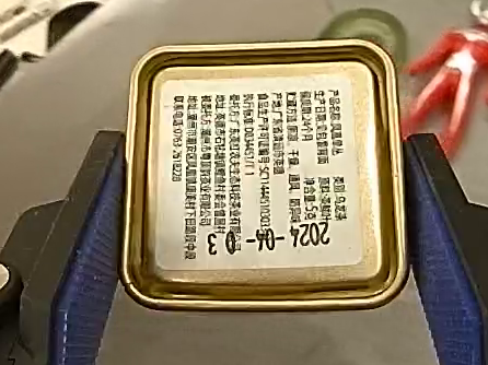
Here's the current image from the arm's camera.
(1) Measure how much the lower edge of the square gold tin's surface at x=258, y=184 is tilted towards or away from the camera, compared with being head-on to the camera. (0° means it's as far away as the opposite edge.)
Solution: Towards by 13 degrees
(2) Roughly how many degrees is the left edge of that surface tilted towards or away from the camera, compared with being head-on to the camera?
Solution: Away by 3 degrees
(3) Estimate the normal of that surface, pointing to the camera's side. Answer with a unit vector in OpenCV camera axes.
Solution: x=-0.06, y=-0.22, z=-0.97
